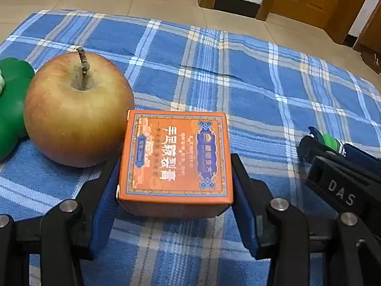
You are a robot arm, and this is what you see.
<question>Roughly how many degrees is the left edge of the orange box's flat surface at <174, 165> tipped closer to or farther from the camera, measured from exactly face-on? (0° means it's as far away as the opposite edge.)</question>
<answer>closer to the camera by 2 degrees</answer>
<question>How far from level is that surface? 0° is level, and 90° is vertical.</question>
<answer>13 degrees</answer>
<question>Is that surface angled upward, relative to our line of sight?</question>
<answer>yes</answer>
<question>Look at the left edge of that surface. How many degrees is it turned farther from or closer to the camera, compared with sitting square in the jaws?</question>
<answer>closer to the camera by 1 degree</answer>
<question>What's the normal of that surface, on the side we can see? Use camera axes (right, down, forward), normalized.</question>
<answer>(0.09, -0.39, -0.91)</answer>
